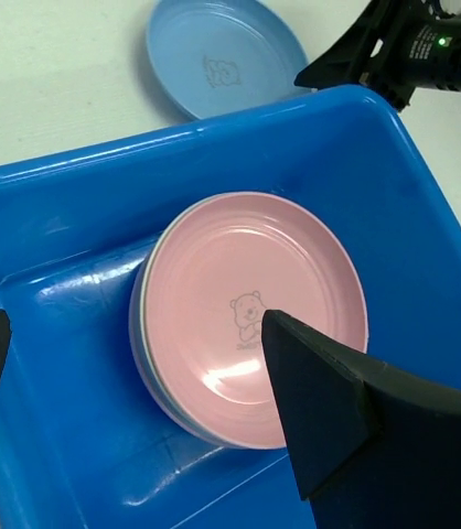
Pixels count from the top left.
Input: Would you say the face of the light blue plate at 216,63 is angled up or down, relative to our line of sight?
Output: Up.
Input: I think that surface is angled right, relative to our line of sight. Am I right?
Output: Yes.
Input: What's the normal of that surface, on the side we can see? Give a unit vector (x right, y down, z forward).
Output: [0.45, -0.27, -0.85]
